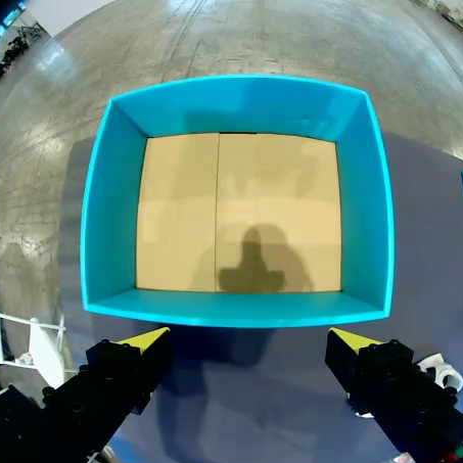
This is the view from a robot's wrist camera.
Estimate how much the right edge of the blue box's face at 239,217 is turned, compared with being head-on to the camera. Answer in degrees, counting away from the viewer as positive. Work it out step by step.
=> Normal (right, down, forward): x=-0.08, y=-0.09, z=-0.99
Result: -3
